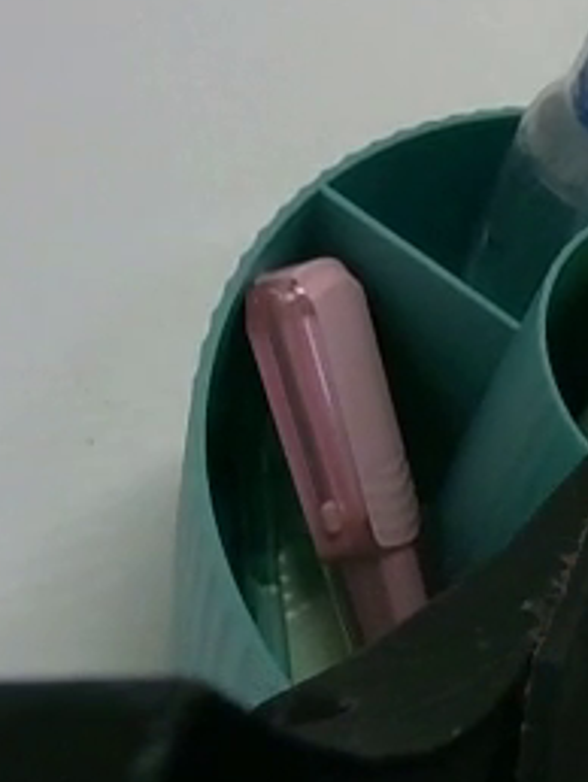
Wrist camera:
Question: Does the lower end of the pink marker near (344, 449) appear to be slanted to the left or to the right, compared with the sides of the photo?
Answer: To the right

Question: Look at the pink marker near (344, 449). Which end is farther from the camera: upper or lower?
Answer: The lower end

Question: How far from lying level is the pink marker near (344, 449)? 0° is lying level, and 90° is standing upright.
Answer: 34 degrees

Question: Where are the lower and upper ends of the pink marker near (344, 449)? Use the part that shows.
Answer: (397, 633) and (290, 265)

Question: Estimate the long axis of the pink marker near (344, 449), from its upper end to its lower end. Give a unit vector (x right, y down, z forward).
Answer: x=0.27, y=0.95, z=0.13

